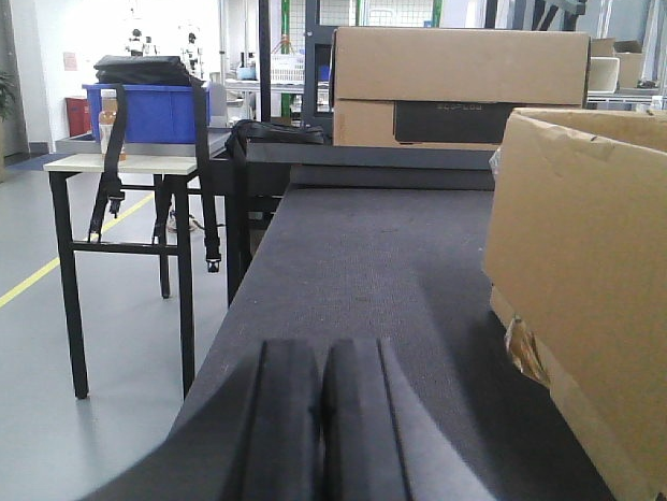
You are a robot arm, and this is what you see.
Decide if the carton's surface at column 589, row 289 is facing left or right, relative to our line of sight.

left

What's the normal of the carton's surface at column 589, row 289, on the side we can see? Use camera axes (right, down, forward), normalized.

[-1.00, -0.02, -0.03]

